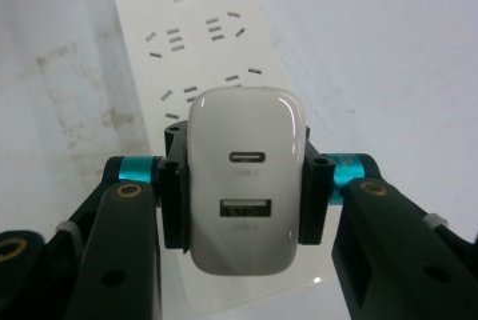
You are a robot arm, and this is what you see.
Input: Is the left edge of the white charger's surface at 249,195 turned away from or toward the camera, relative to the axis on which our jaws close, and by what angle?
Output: Away from the camera by 3 degrees
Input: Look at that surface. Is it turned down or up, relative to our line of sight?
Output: Down
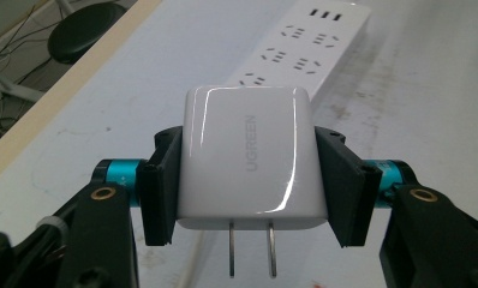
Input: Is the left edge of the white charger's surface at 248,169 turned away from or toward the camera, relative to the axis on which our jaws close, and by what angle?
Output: Away from the camera by 4 degrees
